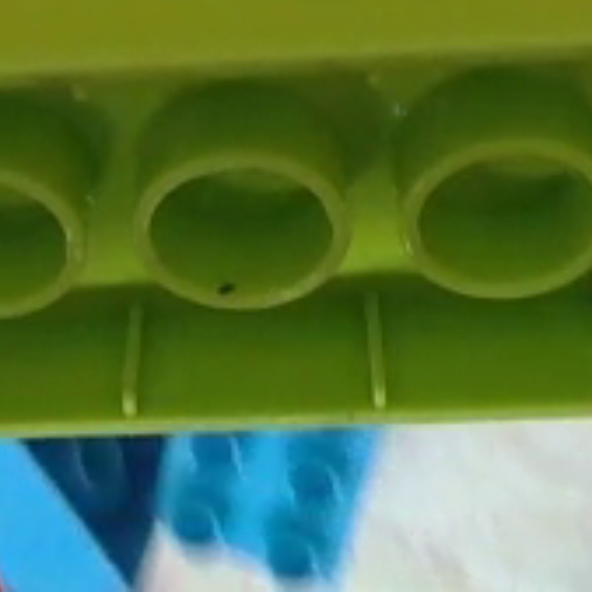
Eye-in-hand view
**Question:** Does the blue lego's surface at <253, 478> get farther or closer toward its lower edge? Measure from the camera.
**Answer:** Farther

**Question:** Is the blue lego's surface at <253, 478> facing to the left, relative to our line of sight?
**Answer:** Yep

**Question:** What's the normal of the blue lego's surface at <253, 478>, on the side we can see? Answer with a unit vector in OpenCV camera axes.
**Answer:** x=-0.14, y=0.60, z=-0.79

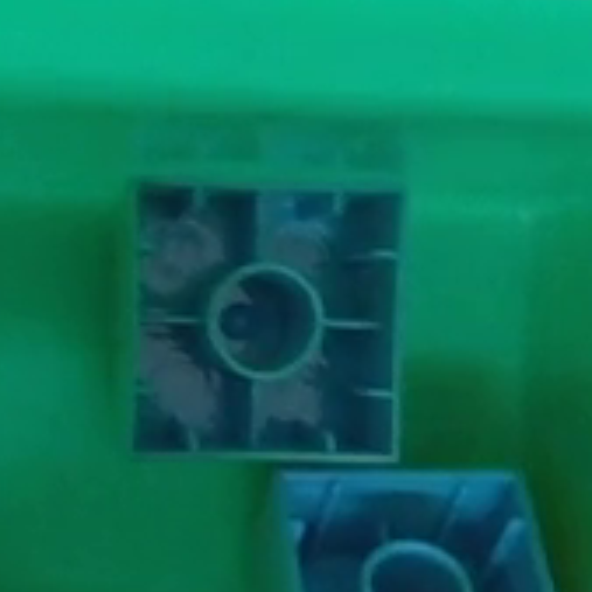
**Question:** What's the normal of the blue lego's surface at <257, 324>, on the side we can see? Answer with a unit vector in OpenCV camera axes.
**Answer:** x=0.16, y=0.02, z=-0.99

